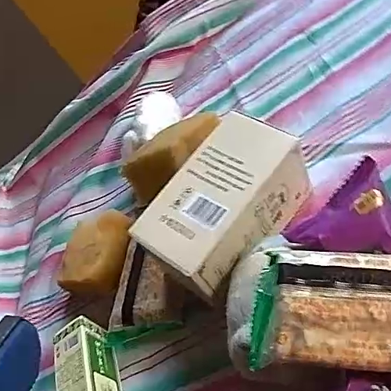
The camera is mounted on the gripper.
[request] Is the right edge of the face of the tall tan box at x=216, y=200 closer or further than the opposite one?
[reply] Closer
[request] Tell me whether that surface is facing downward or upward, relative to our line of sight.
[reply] Up
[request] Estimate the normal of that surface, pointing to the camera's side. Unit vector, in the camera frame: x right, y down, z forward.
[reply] (-0.35, -0.52, -0.78)
